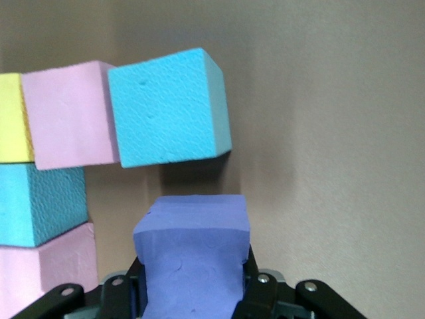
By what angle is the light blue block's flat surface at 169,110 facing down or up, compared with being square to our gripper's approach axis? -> 2° up
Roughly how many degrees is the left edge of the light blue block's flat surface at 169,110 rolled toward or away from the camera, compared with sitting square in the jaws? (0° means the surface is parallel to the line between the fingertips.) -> 13° away
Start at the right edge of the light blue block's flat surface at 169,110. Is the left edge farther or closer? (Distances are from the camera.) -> farther
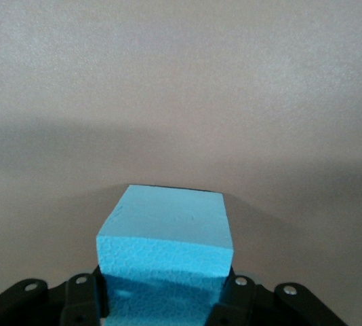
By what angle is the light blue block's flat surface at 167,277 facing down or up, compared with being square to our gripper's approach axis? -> 11° down
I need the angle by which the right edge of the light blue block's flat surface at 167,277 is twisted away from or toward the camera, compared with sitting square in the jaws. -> 3° toward
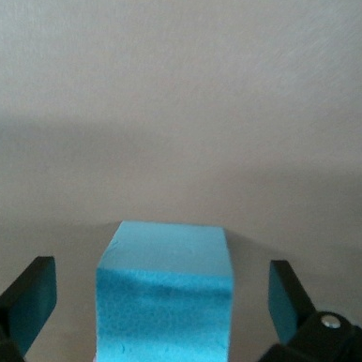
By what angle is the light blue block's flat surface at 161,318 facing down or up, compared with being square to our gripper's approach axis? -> 2° down
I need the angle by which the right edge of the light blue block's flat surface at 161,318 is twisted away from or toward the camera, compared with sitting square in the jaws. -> 3° away
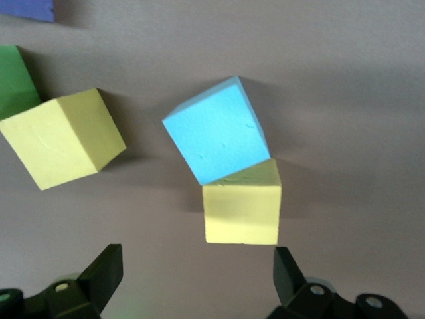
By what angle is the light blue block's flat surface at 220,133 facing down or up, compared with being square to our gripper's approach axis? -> 20° down
